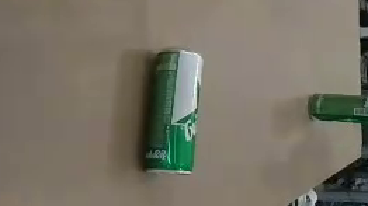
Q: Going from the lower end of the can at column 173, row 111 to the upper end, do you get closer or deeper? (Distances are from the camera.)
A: Deeper.
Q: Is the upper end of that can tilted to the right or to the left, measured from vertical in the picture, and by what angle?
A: 5° right.
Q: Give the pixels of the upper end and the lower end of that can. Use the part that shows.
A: column 179, row 50 and column 169, row 172
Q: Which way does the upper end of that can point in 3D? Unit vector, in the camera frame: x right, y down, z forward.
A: (0.08, -0.98, 0.16)
